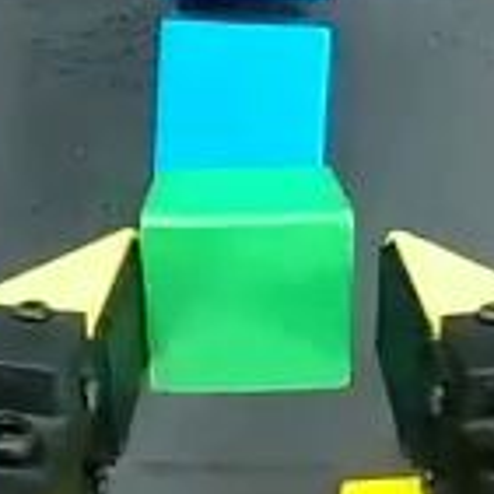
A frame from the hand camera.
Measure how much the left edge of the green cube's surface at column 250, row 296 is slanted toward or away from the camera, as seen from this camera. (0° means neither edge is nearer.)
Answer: 0°
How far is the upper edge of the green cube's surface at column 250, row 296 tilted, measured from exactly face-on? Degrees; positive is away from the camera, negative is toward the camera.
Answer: -23
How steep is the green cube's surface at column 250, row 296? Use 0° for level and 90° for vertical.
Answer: 3°
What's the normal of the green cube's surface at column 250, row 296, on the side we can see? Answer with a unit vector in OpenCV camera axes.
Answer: [0.00, 0.33, -0.94]
